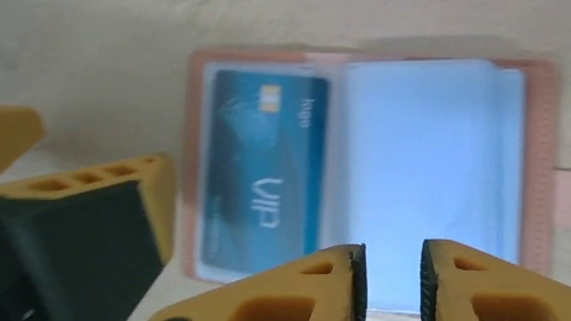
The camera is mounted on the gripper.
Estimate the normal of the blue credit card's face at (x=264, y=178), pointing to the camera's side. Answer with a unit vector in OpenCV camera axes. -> [-0.48, 0.13, -0.87]
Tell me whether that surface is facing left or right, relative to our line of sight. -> Left
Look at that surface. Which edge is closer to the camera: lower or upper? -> The upper edge
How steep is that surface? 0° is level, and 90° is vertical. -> 1 degree
